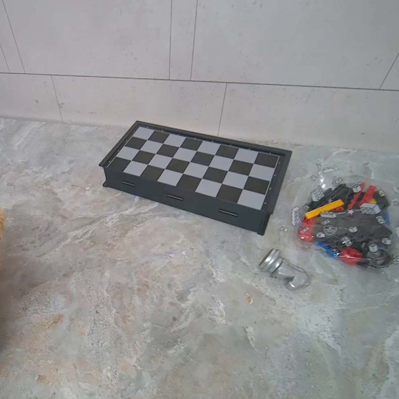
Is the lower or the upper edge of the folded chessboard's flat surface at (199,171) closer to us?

Lower.

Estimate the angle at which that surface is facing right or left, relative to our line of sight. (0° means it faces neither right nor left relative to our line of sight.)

8° right.

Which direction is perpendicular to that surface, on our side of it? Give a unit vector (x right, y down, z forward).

(0.09, -0.74, -0.66)

